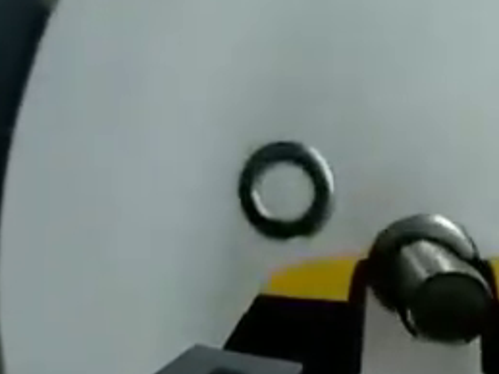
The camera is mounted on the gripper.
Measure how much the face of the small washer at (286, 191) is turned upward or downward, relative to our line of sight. 1 degree up.
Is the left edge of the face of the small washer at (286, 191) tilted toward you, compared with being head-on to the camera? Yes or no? No.
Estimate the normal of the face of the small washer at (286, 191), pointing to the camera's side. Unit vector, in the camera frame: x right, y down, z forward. [-0.29, -0.03, -0.96]
